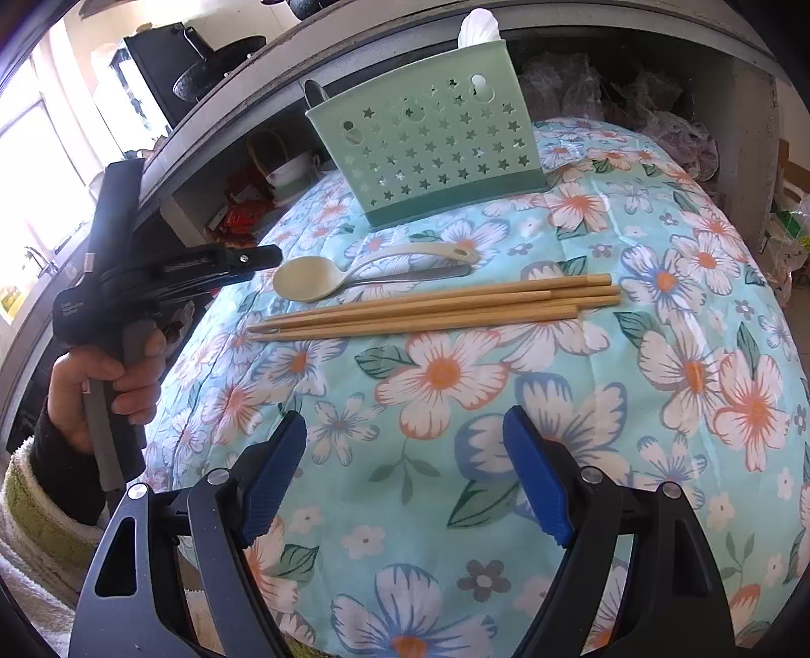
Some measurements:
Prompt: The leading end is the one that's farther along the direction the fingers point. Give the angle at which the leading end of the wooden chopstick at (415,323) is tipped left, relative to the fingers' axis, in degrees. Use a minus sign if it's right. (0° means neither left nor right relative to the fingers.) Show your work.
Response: Ends: left (253,339); right (577,310)
Axis, right to left (right, down, forward): [-0.91, 0.08, 0.40]
Fingers: [-0.01, -0.24, 0.97]
Result: 67

